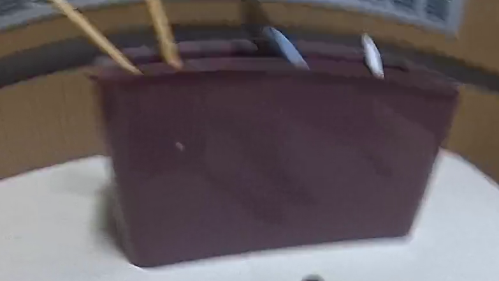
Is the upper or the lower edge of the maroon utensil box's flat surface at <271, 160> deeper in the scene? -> the lower edge
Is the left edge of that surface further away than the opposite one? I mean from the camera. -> no
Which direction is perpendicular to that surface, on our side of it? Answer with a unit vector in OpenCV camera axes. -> (0.24, 0.37, -0.90)
